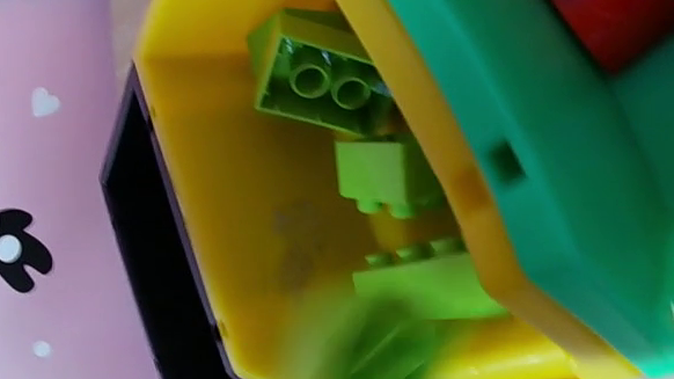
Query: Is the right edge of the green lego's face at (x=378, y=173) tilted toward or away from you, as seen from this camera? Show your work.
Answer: Normal (right, down, forward): (-0.74, 0.15, -0.65)
Result: toward
